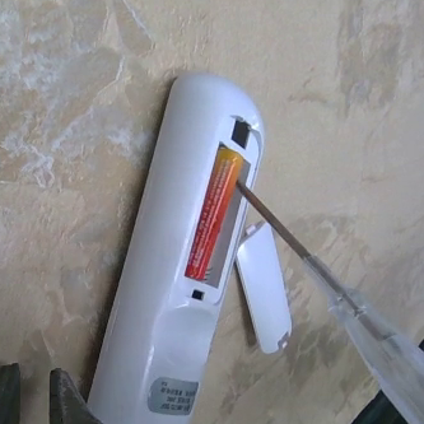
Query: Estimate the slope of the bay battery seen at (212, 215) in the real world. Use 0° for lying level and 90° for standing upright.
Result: 0 degrees
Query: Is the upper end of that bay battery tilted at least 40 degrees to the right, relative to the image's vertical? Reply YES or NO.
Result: NO
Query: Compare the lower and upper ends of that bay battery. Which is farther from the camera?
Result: upper
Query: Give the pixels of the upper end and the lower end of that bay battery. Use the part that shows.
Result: (233, 149) and (193, 278)
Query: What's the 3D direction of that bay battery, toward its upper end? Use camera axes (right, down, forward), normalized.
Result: x=0.26, y=-0.94, z=0.21
